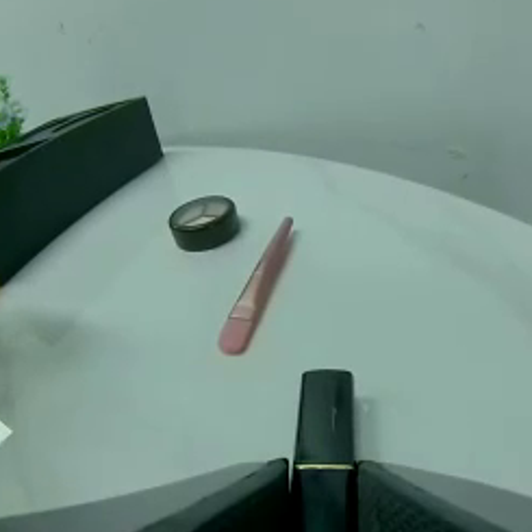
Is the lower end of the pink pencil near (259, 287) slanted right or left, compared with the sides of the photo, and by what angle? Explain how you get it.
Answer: Ends: lower (227, 355); upper (293, 220)
Result: 26 degrees left
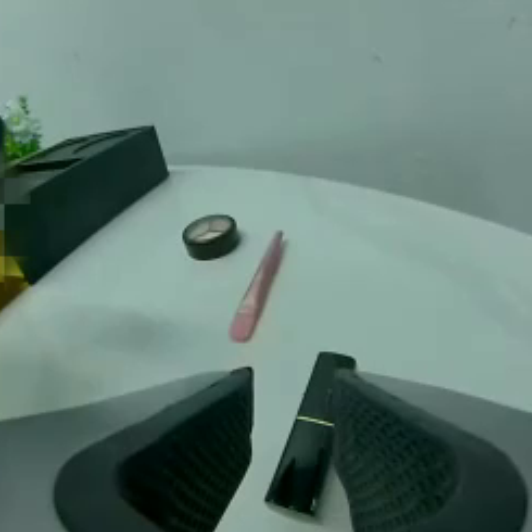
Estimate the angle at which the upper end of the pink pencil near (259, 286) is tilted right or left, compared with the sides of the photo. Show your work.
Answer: Ends: upper (283, 232); lower (235, 342)
Result: 23 degrees right
